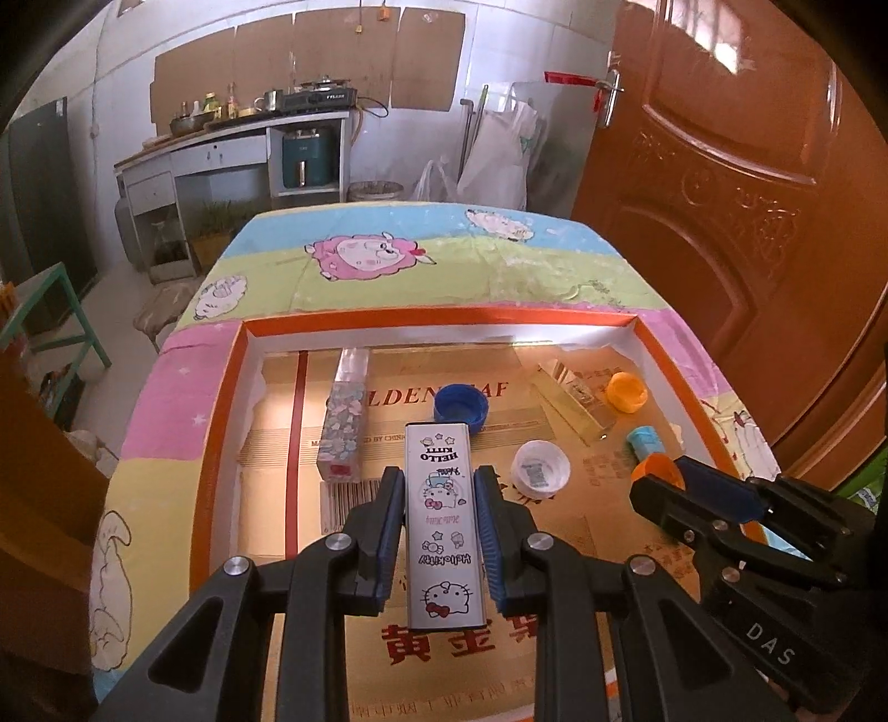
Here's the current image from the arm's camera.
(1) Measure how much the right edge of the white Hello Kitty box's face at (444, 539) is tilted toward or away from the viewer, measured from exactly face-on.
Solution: 2 degrees away
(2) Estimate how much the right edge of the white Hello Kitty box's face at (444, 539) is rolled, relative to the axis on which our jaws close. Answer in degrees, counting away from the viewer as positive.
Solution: 1
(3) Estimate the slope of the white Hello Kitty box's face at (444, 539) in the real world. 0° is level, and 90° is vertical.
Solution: 7 degrees
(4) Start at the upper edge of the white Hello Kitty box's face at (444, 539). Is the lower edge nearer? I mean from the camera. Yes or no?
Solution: yes
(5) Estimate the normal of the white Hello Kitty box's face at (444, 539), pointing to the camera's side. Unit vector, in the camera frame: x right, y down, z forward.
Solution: x=0.04, y=-0.66, z=-0.75
